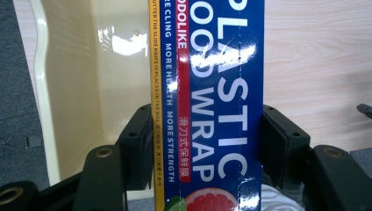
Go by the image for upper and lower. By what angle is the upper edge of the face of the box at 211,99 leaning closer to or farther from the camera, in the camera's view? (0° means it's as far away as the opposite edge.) Closer by 2°.
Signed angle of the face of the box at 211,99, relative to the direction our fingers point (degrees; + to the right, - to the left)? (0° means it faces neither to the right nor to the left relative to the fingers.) 5
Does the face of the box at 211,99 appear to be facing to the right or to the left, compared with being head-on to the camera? Right.
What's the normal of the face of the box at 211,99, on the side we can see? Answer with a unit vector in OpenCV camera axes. x=0.08, y=0.07, z=-0.99
